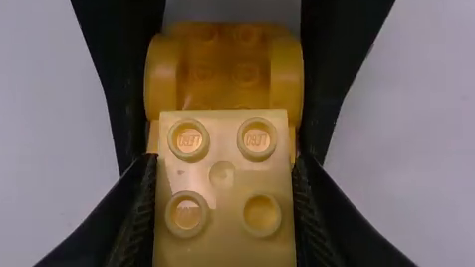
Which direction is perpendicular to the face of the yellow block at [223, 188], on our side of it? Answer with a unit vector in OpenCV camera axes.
x=0.03, y=-0.17, z=-0.98

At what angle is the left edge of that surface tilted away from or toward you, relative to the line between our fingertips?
toward me by 1 degree

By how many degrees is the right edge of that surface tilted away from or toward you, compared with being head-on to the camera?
0 degrees

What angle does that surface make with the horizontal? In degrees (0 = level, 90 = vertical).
6 degrees

